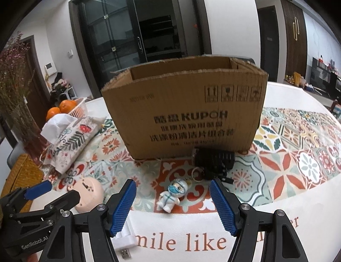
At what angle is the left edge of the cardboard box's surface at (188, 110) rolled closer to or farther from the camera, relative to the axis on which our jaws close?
2 degrees farther.
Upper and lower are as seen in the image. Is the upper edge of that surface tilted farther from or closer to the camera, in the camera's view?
Closer.
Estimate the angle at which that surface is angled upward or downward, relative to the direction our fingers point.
32 degrees down.
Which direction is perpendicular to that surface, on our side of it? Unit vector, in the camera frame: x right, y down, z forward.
(-0.05, 0.64, -0.77)
